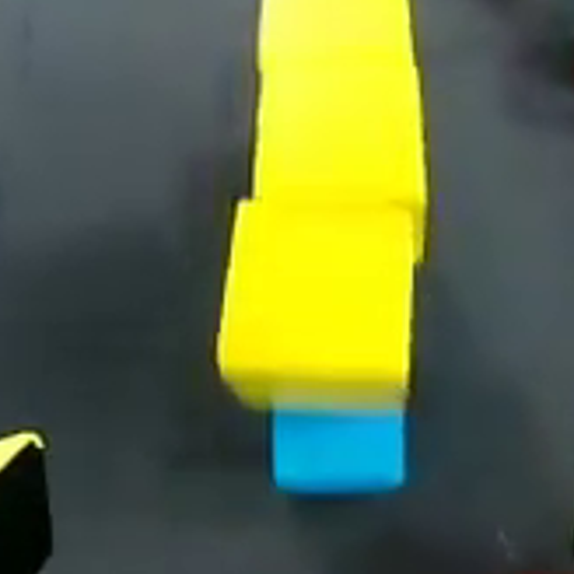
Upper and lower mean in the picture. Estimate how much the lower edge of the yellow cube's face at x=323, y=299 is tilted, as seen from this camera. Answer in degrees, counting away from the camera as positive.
-17
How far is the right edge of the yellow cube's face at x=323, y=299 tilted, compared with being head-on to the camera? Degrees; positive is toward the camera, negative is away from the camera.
3
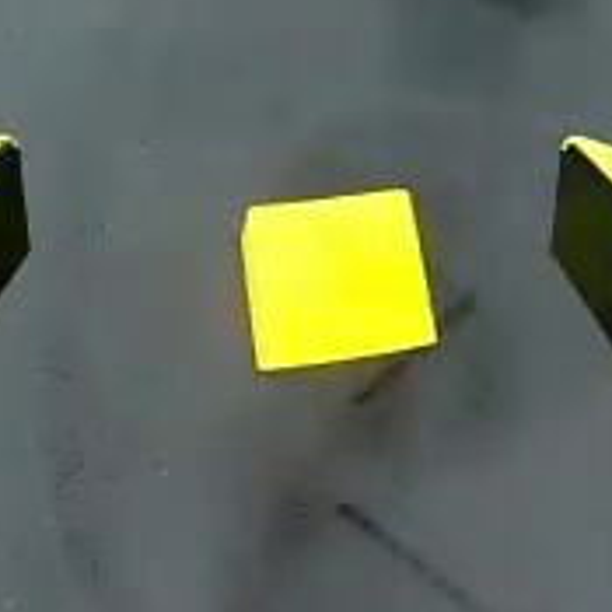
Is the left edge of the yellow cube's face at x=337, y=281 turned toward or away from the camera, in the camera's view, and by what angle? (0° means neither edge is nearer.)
7° toward the camera
